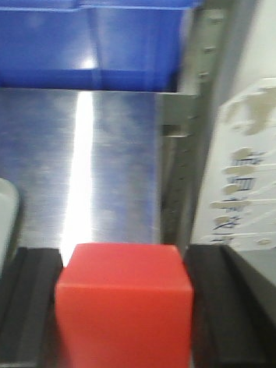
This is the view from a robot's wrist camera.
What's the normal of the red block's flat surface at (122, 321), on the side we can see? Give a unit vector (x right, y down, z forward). x=0.10, y=0.28, z=-0.95
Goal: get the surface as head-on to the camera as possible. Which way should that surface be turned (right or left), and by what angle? turn it left by 4°
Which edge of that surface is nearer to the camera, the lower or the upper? upper
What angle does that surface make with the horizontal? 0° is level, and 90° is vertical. 52°
